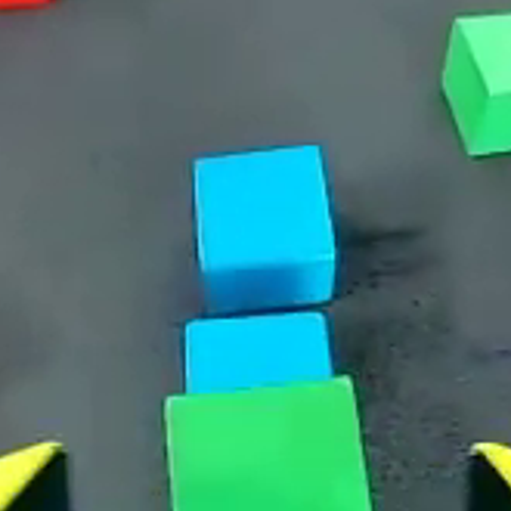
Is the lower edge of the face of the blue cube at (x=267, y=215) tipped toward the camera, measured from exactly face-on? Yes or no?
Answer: Yes.
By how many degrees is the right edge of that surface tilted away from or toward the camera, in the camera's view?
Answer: 4 degrees toward the camera.
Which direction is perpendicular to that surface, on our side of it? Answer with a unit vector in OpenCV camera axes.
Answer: [-0.08, -0.36, -0.93]
